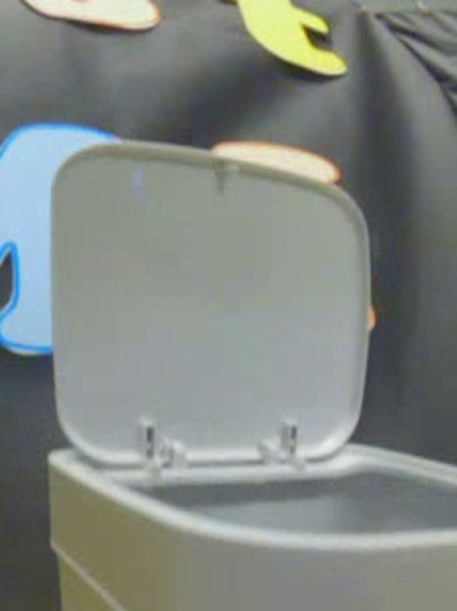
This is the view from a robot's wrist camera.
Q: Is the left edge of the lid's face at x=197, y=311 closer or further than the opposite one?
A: Closer
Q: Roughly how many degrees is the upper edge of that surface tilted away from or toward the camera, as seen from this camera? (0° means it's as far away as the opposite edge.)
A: 4 degrees away
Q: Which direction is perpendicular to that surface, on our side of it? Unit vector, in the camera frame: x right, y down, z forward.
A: (0.48, -0.08, -0.87)
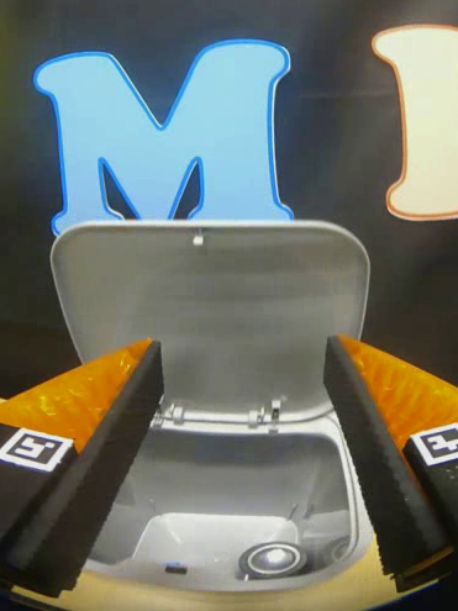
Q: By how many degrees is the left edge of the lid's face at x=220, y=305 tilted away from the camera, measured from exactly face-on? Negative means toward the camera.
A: 5
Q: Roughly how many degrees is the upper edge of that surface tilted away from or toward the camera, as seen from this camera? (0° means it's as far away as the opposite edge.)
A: 36 degrees toward
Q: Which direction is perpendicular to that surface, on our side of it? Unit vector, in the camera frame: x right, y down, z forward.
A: (-0.05, 0.59, -0.81)
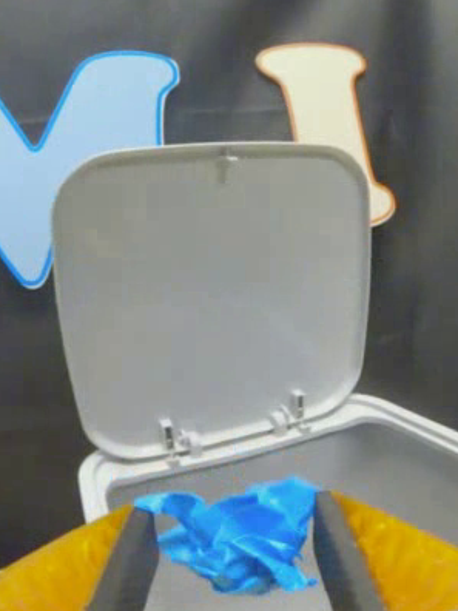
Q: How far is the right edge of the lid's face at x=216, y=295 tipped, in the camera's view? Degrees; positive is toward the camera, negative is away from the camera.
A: -20
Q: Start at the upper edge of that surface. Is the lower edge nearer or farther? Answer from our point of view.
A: Farther
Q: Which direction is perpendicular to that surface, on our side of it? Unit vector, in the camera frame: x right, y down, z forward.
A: (0.36, 0.23, -0.90)
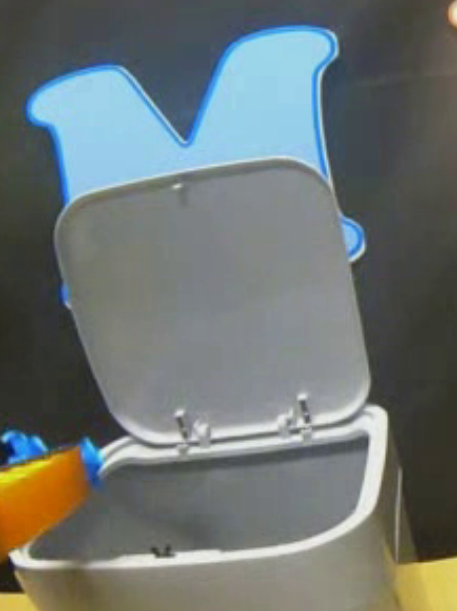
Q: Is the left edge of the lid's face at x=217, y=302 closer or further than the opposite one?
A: Further
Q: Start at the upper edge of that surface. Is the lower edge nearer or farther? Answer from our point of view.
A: Farther
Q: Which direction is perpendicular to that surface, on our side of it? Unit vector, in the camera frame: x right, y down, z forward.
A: (-0.22, 0.28, -0.94)
